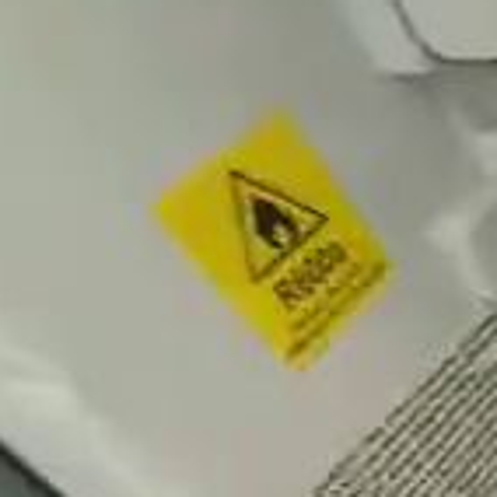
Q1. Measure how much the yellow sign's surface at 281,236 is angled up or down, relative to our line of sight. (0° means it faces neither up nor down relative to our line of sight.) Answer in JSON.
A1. {"direction": "up", "degrees": 2}

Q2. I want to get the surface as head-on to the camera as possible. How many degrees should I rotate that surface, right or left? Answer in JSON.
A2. {"turn": "left", "degrees": 41}

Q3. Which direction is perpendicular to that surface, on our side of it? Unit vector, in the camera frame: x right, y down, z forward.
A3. x=0.63, y=-0.03, z=-0.77

